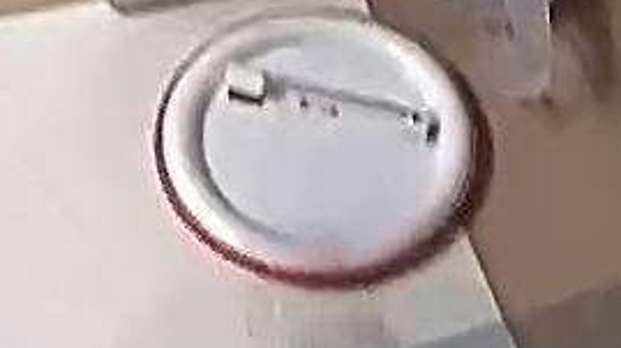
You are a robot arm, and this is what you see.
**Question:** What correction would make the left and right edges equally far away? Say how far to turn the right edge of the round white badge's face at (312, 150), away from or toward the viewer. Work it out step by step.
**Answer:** Normal (right, down, forward): (0.01, -0.45, -0.89)
Result: turn it 1 degree toward the viewer

